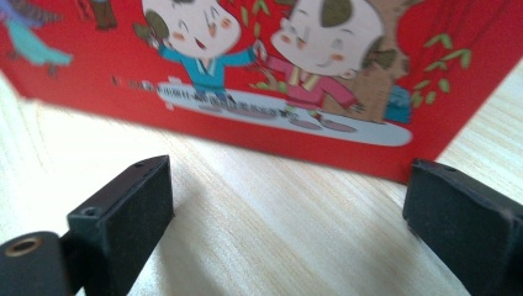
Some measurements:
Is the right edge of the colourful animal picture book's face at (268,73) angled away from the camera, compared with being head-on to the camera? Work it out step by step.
Normal (right, down, forward): (-0.25, 0.71, -0.66)
Result: no

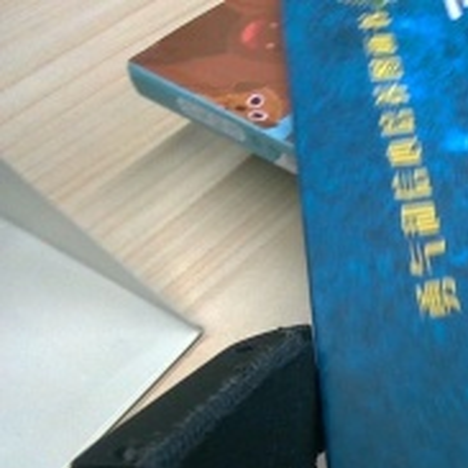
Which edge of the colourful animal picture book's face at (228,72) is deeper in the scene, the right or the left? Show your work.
Normal (right, down, forward): (-0.32, -0.59, -0.74)
Result: left

